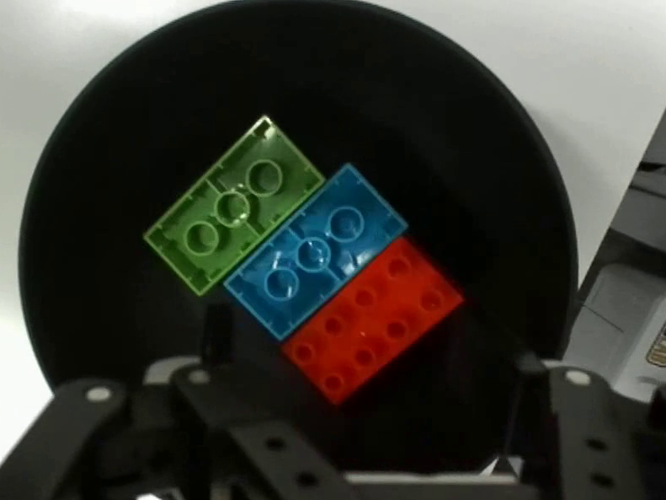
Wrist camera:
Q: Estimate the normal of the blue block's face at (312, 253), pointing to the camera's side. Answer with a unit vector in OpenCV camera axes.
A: x=-0.09, y=0.10, z=-0.99
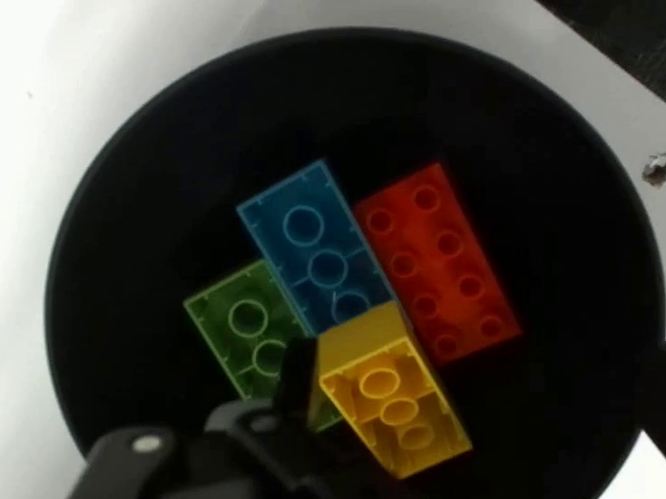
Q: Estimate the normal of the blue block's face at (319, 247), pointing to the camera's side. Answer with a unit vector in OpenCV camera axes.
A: x=-0.16, y=0.10, z=-0.98
